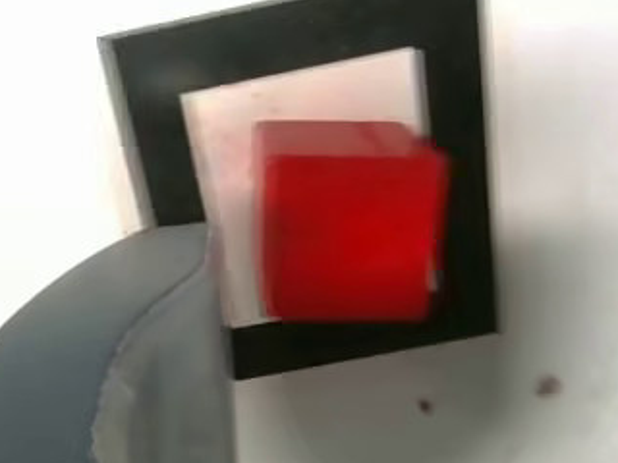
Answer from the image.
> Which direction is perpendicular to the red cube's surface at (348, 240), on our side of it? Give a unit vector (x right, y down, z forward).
(0.06, 0.34, -0.94)
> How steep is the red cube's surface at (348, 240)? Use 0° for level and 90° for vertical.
4 degrees
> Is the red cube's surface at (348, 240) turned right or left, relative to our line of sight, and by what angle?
7 degrees right
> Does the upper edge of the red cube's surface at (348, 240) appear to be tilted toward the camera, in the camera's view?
Yes
